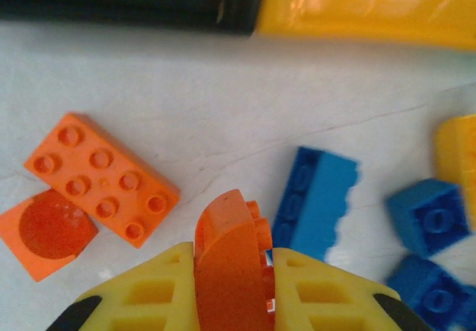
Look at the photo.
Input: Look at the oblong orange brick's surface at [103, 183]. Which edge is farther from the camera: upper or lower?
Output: the lower edge
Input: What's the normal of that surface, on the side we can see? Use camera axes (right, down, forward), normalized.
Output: (0.14, 0.14, -0.98)
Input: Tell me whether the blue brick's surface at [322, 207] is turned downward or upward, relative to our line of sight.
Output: downward
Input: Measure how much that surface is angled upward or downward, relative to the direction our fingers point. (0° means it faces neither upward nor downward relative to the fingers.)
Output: upward by 20 deg
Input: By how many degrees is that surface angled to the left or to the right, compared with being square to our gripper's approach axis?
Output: to the right by 8 deg
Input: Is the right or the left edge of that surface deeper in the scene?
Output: the right edge
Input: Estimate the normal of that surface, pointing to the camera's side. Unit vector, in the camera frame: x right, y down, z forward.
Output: (0.14, 0.15, -0.98)
